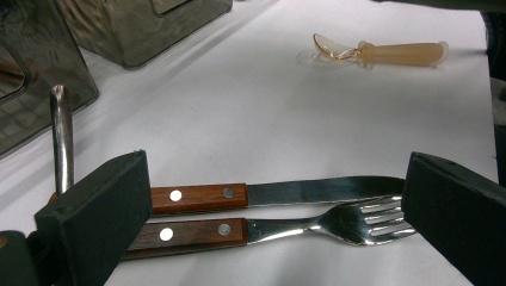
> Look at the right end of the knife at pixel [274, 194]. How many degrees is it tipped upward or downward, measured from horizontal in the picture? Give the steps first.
Ends: right [404, 185]; left [152, 202]
Result: 4° upward
